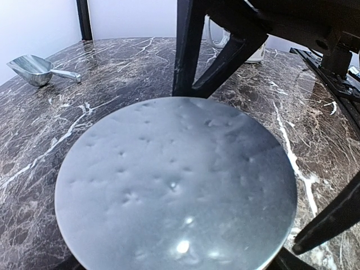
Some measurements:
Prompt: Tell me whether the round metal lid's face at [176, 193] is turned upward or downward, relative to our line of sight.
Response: up

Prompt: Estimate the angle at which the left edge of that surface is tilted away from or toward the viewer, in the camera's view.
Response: 2 degrees away

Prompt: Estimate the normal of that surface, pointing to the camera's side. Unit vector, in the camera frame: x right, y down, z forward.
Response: [-0.01, -0.74, -0.68]

